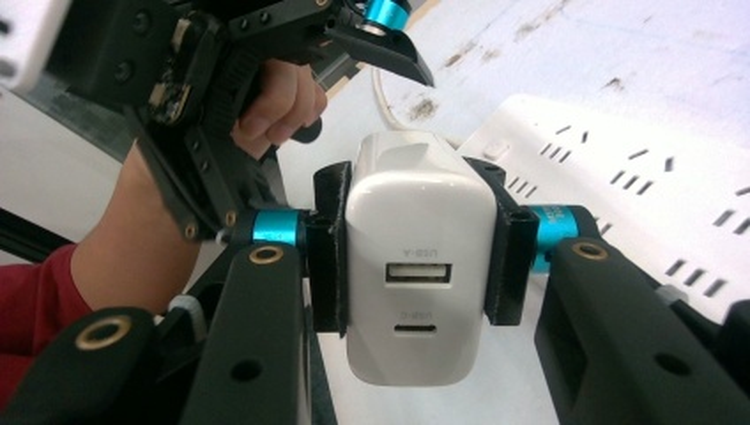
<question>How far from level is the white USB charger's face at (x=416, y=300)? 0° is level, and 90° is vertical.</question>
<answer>67°</answer>
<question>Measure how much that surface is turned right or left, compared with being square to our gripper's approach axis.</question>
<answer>left by 2°</answer>
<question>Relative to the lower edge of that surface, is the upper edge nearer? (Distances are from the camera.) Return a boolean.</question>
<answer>true</answer>
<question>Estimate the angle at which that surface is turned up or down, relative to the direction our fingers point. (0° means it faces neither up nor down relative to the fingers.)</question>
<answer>down by 2°</answer>
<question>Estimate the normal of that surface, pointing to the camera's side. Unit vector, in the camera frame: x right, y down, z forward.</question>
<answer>[-0.02, 0.34, -0.94]</answer>
